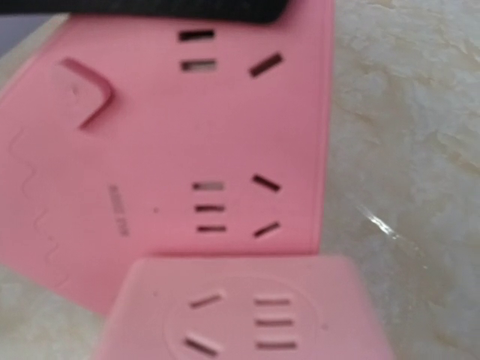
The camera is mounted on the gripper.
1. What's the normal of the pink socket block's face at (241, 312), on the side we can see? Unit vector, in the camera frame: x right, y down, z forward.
x=-0.01, y=-0.91, z=-0.41
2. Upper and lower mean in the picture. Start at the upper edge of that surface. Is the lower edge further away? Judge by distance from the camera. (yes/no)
No.
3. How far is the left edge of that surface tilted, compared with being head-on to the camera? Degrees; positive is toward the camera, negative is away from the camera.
-1
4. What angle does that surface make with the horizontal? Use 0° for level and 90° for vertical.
38°.
